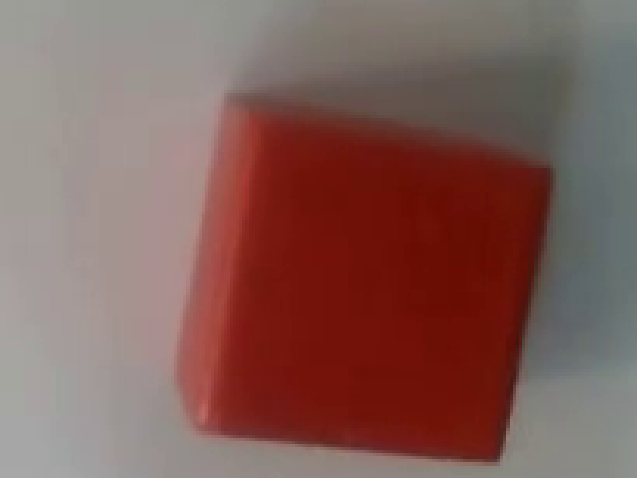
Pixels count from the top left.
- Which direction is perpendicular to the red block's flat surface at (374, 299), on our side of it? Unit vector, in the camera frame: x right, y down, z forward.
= (0.02, 0.26, -0.96)
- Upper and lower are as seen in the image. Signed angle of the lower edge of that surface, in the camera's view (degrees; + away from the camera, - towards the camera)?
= 17
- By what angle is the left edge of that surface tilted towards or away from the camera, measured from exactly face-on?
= Towards the camera by 3 degrees.
